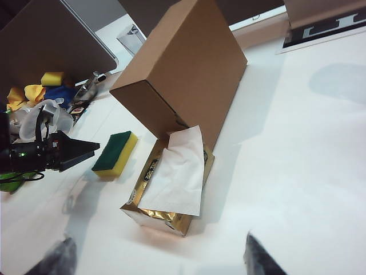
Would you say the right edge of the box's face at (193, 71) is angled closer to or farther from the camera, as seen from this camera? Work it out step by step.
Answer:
Normal (right, down, forward): x=0.73, y=-0.06, z=-0.68
Result: Farther
